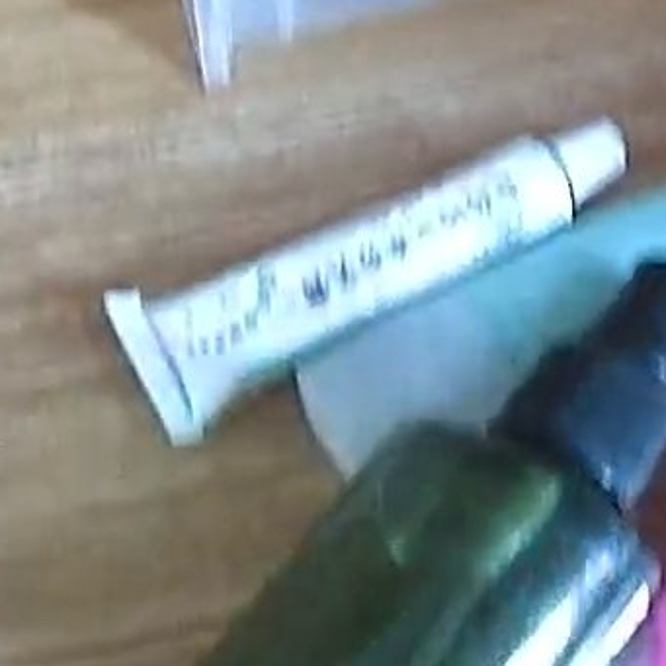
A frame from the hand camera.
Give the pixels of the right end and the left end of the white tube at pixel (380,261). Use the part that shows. (620,130) and (134,379)
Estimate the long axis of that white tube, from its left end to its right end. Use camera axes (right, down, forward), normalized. (0.88, -0.46, 0.14)
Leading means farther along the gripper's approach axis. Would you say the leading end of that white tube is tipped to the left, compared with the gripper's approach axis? no
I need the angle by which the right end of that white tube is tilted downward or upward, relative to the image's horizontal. up by 27°
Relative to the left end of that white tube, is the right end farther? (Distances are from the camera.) yes
